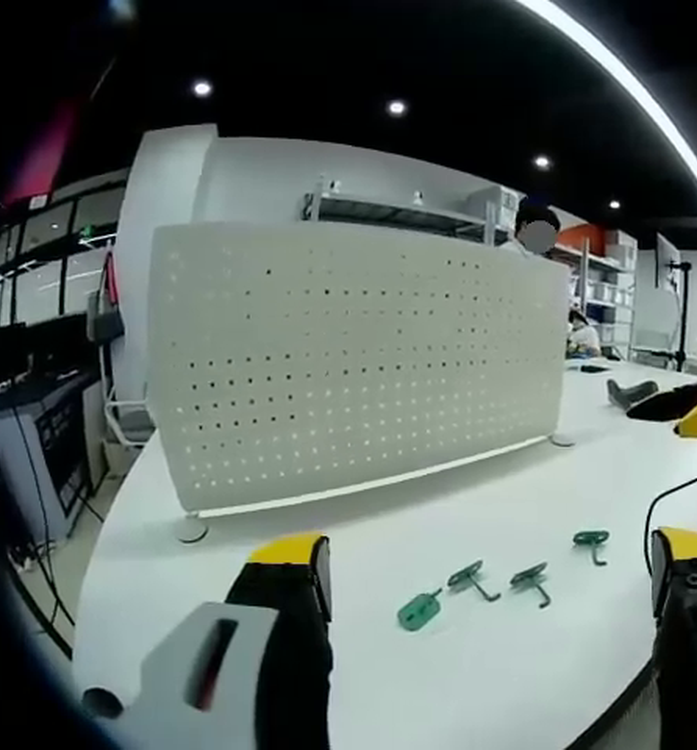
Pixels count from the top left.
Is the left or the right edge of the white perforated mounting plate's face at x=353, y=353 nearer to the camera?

Left.

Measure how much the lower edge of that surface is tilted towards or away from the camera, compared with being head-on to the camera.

8 deg away.

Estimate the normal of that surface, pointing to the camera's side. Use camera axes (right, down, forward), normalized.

(0.27, 0.19, -0.95)

